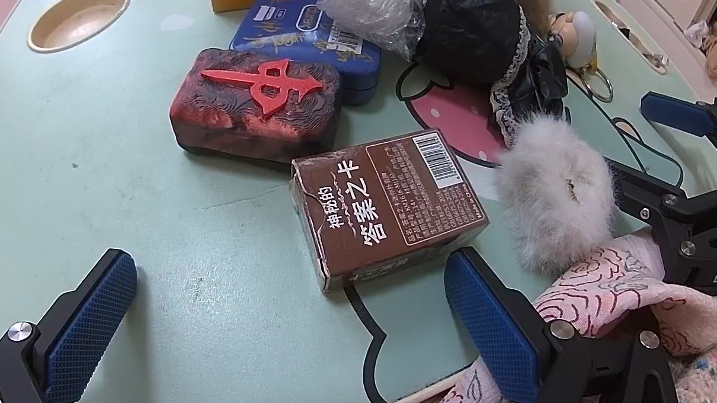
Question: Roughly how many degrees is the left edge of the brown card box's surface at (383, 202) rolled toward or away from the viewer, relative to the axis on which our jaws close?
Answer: Away by 1°

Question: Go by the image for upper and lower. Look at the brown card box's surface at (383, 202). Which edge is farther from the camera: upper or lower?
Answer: Upper

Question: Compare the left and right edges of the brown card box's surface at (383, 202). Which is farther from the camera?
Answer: Right

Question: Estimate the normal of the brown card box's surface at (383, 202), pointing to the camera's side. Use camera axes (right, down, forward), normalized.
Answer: [0.16, -0.44, -0.88]

